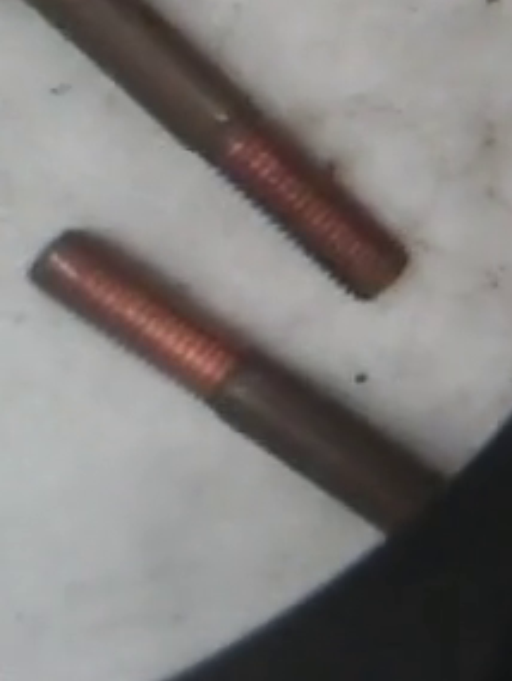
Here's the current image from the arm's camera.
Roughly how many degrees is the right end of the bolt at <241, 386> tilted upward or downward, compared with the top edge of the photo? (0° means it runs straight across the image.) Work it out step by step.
Ends: right <421, 516>; left <49, 246>
Result: down by 36°
